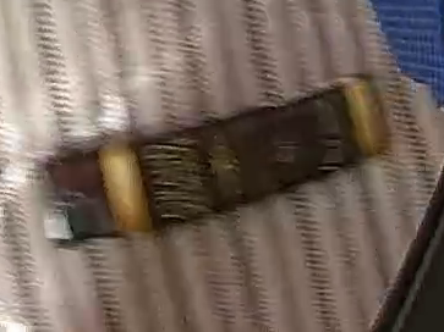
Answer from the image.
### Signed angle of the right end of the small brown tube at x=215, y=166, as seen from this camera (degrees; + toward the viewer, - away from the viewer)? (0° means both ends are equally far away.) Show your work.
Ends: right x=385, y=105; left x=39, y=206
Axis, left to right (right, down, forward): (0.94, -0.29, 0.17)
Result: -10

